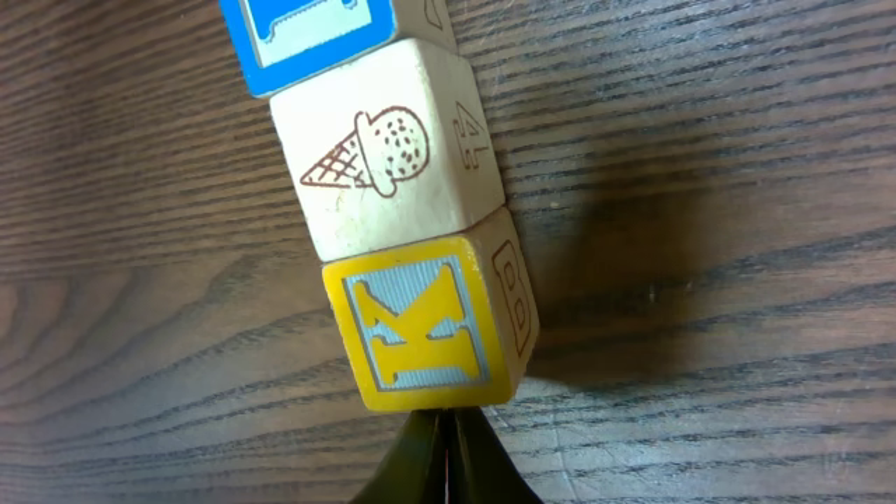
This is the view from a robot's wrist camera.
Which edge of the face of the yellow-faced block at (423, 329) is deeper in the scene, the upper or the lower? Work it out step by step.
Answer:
Normal (right, down, forward): [-0.25, 0.21, -0.94]
Result: lower
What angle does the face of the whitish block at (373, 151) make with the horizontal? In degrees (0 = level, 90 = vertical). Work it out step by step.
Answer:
Normal (right, down, forward): [-0.29, 0.20, -0.94]
Up: [-0.32, 0.24, -0.92]
Result: 3 degrees
